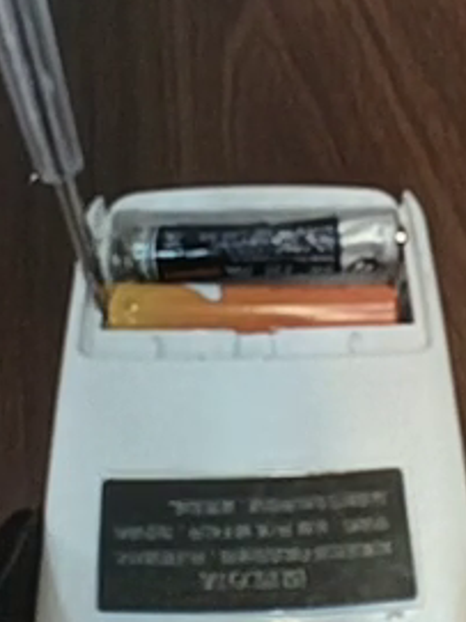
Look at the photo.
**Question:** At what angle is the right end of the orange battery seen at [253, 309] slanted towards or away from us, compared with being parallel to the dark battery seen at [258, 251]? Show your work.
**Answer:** Ends: right [398, 306]; left [109, 307]
Axis, left to right (right, down, forward): (1.00, 0.00, -0.06)
Other ends: right [405, 243]; left [110, 257]
Other axis, left to right: (1.00, -0.04, -0.09)
Result: 2° away

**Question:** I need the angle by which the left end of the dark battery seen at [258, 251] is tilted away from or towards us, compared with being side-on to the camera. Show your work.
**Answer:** Ends: left [110, 257]; right [405, 243]
Axis, right to left (right, down, forward): (-1.00, 0.04, 0.09)
Result: 3° away

